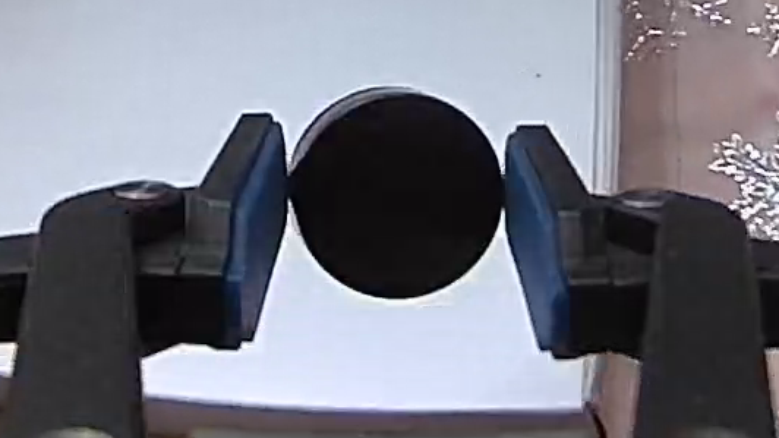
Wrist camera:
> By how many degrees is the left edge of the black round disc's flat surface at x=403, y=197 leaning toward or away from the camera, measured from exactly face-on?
2 degrees away from the camera.
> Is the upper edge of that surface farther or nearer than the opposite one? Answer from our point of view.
Nearer.
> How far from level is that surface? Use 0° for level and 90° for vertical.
45 degrees.
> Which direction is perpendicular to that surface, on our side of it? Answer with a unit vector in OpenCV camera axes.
x=-0.04, y=0.29, z=-0.96
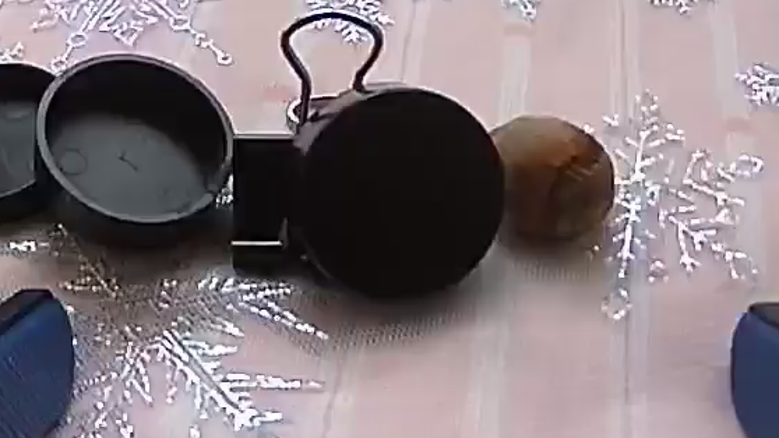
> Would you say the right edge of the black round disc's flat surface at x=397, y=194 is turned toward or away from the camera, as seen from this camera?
Away from the camera.
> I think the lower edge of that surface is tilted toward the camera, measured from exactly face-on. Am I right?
No.
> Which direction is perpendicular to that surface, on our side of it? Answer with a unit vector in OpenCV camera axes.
x=0.17, y=0.28, z=-0.94
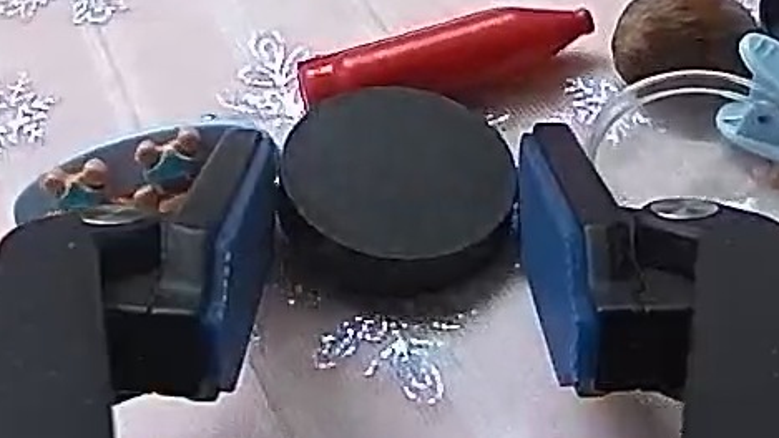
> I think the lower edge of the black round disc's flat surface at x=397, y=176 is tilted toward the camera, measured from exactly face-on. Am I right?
Yes.
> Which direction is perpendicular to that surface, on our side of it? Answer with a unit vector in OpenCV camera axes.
x=0.06, y=-0.56, z=-0.83
